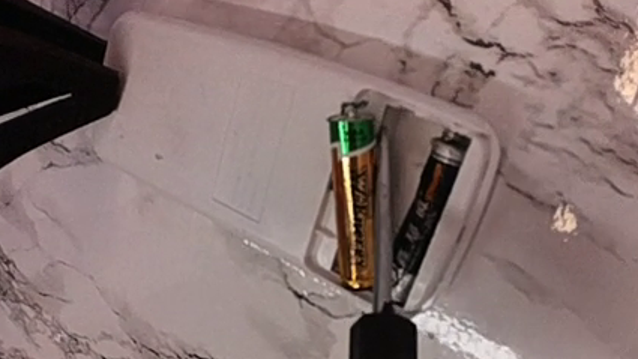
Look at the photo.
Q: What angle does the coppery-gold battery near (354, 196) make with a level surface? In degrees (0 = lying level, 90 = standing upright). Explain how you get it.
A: Ends: upper (354, 102); lower (355, 290)
Axis, lower to upper (right, down, forward): x=-0.02, y=-1.00, z=-0.08
Up: x=-0.49, y=0.10, z=-0.86
Result: 1 deg
